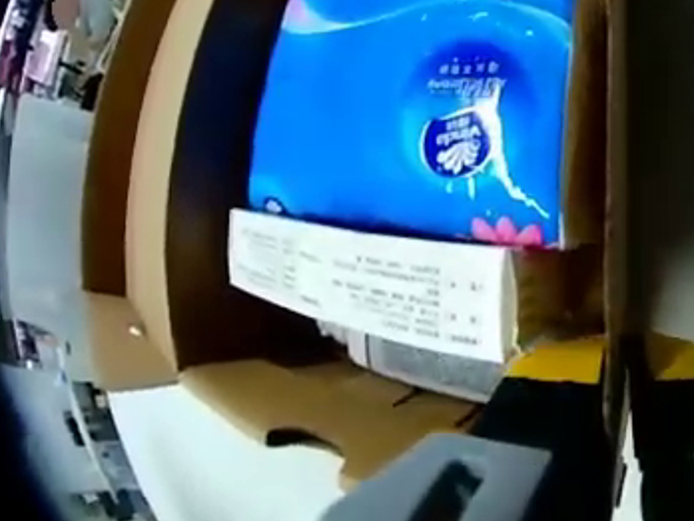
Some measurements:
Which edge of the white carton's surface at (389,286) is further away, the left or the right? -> Left.
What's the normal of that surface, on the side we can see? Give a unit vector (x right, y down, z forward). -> (-0.66, 0.01, -0.75)
